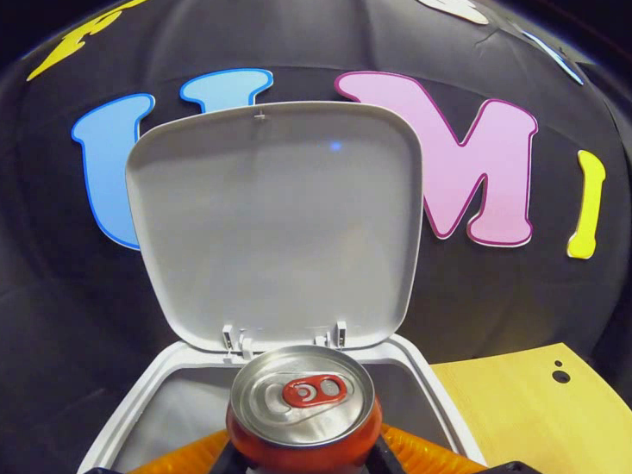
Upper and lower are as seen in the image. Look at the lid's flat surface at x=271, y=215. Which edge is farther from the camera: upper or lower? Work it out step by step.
Normal (right, down, forward): (0.08, 0.30, -0.95)
Result: Lower
